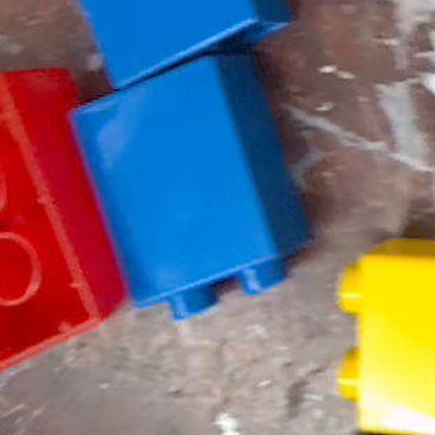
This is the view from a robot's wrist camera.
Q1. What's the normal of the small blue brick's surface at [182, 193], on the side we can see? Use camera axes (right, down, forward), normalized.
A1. x=-0.49, y=0.18, z=-0.85

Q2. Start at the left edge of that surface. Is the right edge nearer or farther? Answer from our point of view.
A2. nearer

